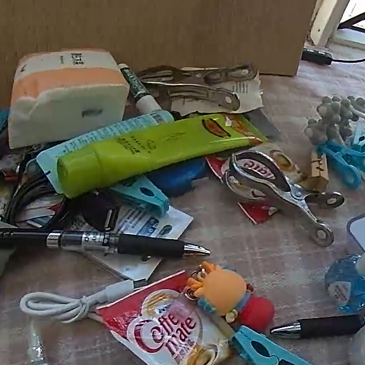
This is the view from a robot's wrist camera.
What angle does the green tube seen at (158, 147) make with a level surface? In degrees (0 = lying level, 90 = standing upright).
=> 14°
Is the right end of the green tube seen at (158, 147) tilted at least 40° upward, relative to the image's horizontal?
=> no
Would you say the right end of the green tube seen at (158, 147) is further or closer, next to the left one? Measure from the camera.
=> further
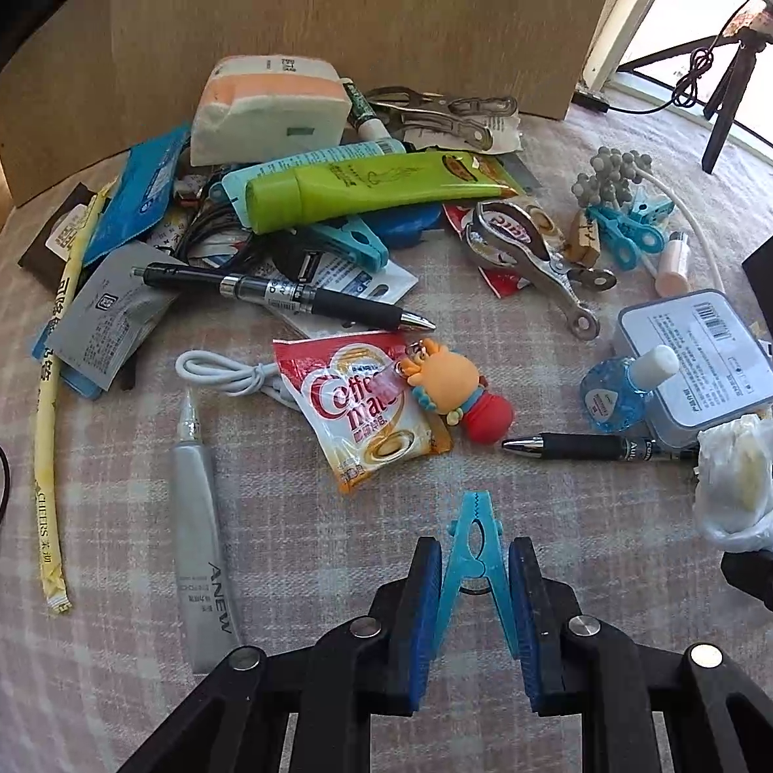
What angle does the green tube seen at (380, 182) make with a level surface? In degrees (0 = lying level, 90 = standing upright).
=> 14°
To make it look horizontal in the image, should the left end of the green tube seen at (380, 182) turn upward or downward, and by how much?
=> turn it 8° upward
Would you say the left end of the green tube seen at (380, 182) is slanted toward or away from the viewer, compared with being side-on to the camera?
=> toward the viewer
